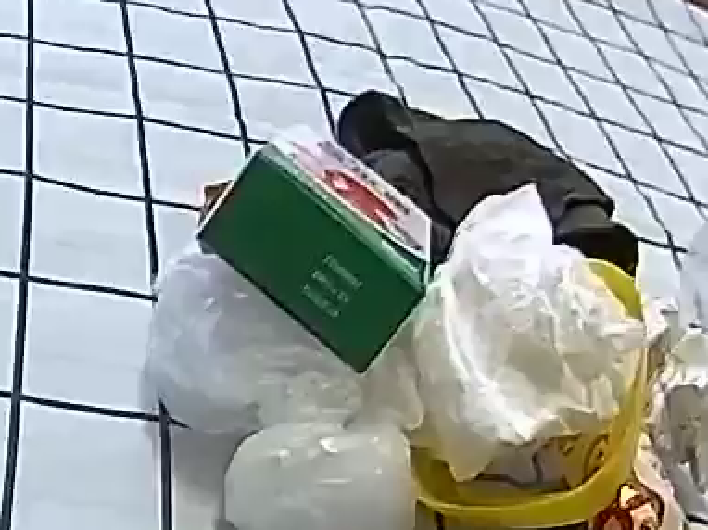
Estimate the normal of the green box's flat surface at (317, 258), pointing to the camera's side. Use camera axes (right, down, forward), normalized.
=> x=-0.06, y=0.17, z=-0.98
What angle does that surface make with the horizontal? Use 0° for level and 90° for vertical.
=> 68 degrees
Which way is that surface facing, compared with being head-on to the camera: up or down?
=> down
